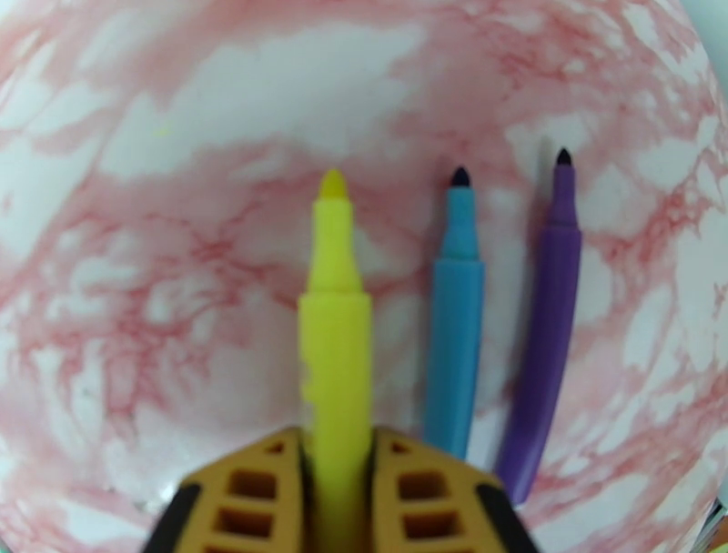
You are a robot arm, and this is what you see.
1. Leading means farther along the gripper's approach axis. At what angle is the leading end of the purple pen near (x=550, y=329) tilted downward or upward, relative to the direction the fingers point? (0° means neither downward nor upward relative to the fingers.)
64 deg up.
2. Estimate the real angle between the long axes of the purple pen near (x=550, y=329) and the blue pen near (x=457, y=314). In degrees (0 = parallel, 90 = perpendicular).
4 deg.
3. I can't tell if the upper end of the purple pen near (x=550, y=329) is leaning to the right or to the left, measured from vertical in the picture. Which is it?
Right.
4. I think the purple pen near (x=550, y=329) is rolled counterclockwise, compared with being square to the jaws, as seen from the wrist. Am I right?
No.
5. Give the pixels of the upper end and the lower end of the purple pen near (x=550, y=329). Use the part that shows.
(x=563, y=149) and (x=502, y=501)
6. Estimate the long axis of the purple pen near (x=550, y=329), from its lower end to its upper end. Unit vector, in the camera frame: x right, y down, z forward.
(0.12, -0.99, -0.04)
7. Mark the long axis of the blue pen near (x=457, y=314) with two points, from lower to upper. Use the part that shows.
(x=440, y=457) and (x=461, y=167)
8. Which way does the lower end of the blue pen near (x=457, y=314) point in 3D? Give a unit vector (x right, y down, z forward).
(-0.04, 1.00, 0.03)
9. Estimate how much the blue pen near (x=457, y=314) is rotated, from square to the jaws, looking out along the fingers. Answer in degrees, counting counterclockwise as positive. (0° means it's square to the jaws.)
-3
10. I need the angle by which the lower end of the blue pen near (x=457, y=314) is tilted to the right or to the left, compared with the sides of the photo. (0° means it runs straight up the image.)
4 deg left.
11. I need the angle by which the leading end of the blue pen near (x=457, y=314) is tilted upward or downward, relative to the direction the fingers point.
62 deg up.
